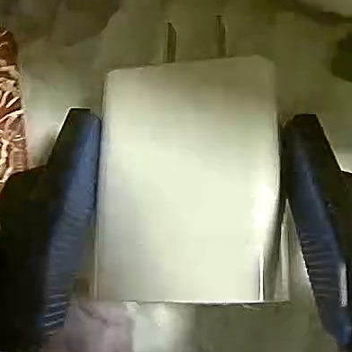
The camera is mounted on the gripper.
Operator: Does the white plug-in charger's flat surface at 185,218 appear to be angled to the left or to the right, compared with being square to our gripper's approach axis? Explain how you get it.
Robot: Normal (right, down, forward): [-0.27, -0.14, -0.95]
Fingers: [0.03, -0.57, 0.82]
Result: to the left
